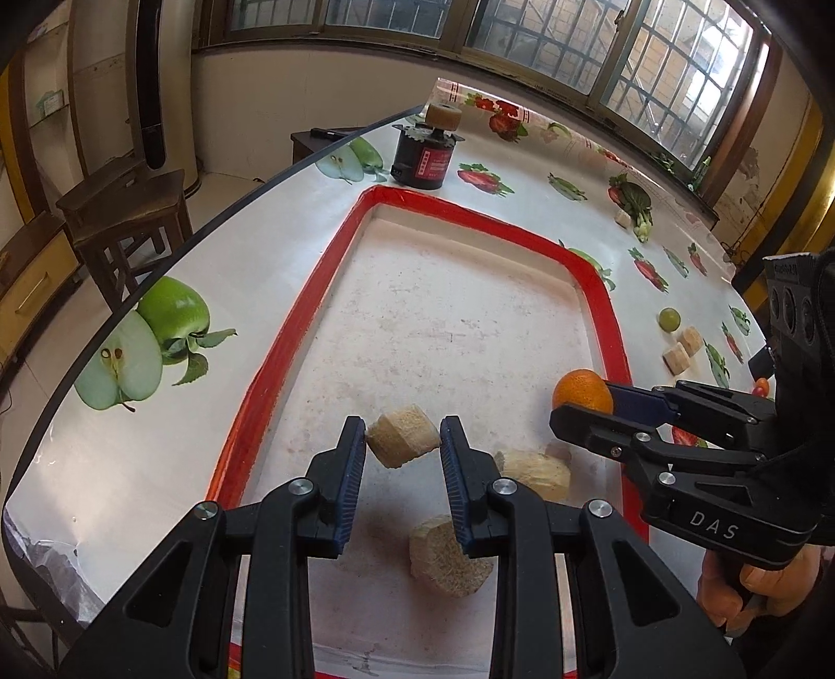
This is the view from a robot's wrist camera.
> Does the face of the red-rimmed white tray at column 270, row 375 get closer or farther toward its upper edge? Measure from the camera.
closer
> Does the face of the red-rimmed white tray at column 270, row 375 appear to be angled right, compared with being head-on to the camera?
yes
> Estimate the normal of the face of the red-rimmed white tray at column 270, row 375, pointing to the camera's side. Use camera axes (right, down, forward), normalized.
(0.99, 0.12, -0.10)
